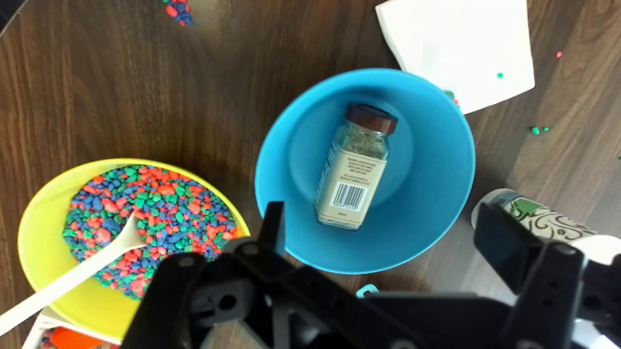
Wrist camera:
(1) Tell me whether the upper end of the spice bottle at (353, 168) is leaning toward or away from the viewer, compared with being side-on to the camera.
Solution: Toward
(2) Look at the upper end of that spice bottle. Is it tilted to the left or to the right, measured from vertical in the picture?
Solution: Right
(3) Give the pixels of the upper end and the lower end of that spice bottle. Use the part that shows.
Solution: (372, 108) and (334, 228)
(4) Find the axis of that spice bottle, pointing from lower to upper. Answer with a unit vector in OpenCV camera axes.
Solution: [0.26, -0.92, -0.29]
